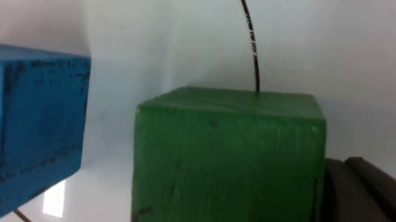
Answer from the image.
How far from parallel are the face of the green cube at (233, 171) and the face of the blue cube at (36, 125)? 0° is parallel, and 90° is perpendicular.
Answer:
87°.
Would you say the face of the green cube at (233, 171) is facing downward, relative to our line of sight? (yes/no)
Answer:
Yes.
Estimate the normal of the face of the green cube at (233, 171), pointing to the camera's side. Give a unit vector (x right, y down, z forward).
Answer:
x=-0.17, y=0.10, z=-0.98
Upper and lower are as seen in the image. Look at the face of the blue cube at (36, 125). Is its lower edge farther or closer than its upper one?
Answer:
Farther.
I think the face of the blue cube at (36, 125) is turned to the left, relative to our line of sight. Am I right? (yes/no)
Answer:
No.
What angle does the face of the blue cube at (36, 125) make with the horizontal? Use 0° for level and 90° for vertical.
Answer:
90°.
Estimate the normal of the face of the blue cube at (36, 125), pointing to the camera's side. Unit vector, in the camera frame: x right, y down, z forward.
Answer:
x=0.97, y=0.13, z=-0.20
